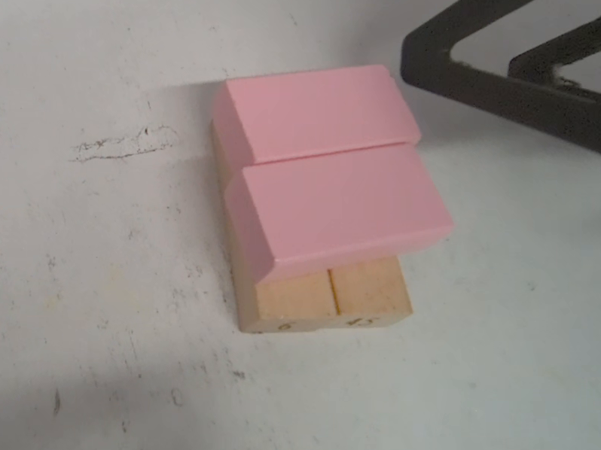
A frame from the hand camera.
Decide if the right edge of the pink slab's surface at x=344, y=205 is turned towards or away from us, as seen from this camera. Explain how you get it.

Normal (right, down, forward): (0.46, -0.44, -0.77)
Result: Away from us.

